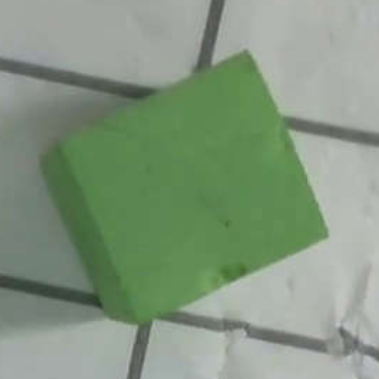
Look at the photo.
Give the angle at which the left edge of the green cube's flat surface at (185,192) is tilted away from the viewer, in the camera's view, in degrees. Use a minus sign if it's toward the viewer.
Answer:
-12
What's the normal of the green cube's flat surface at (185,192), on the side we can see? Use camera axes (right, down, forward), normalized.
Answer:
[0.21, -0.08, -0.97]
